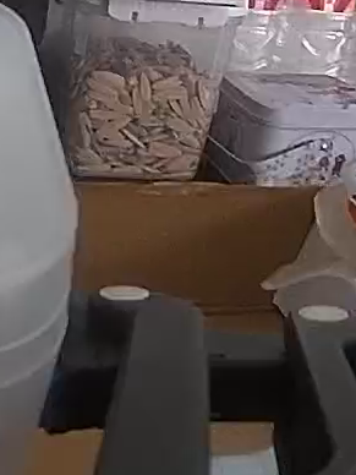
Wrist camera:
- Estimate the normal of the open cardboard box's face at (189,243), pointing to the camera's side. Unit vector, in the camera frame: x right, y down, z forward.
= x=0.31, y=0.49, z=-0.81
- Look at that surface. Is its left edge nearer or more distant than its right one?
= Nearer
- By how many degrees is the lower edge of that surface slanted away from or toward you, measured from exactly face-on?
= Away from me by 31°
